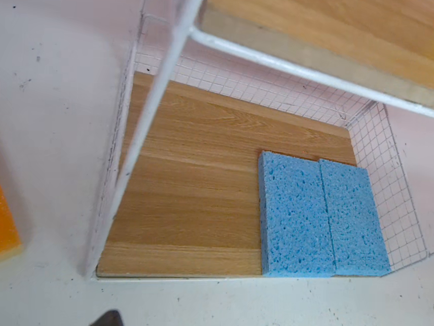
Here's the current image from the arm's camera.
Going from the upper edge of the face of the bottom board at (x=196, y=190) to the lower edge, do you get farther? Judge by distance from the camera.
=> No
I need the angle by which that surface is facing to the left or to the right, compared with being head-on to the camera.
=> To the right by 19 degrees
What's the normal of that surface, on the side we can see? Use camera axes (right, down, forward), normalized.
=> (0.34, -0.47, -0.82)
